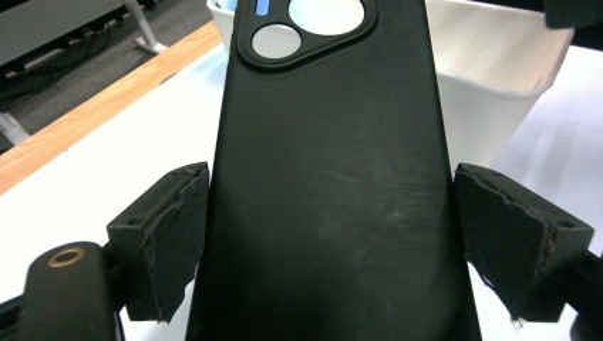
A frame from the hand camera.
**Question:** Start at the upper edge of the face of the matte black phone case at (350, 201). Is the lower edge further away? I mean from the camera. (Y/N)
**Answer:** N

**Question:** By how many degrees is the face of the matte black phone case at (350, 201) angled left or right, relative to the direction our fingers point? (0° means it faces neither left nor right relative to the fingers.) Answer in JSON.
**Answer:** {"direction": "right", "degrees": 2}

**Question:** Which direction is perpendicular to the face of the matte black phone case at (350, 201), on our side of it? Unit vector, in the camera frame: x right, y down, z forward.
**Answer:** [0.03, -0.33, -0.94]

